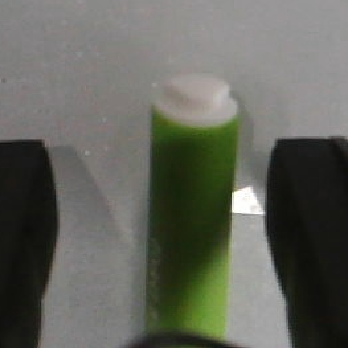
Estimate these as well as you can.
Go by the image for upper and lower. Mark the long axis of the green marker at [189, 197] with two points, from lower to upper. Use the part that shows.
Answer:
[189, 335] and [189, 74]
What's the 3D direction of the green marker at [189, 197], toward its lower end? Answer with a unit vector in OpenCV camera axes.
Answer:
(0.00, 0.91, 0.41)
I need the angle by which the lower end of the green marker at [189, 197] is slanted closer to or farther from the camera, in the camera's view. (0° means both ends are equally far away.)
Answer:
Farther by 27 degrees
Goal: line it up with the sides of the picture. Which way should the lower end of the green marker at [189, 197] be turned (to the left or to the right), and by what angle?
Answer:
0 degrees
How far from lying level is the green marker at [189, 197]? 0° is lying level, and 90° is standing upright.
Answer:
1 degree
